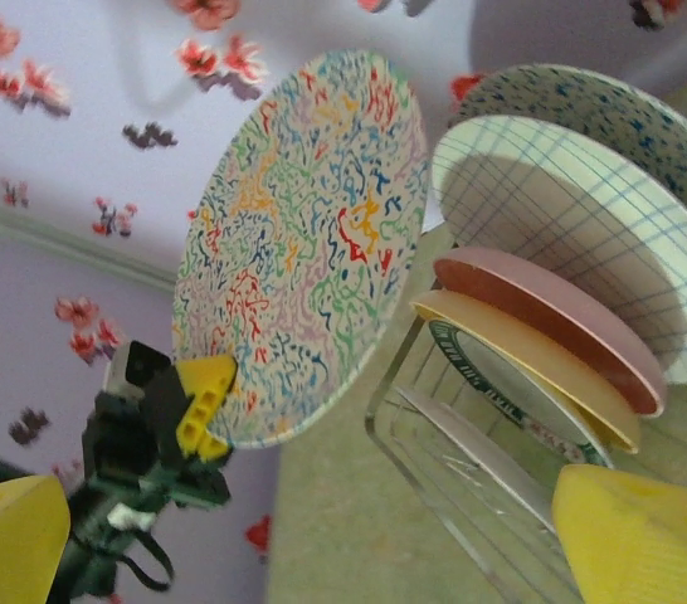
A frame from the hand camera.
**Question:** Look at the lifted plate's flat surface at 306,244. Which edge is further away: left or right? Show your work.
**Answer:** Normal (right, down, forward): x=-0.72, y=-0.23, z=-0.65
Result: the left edge

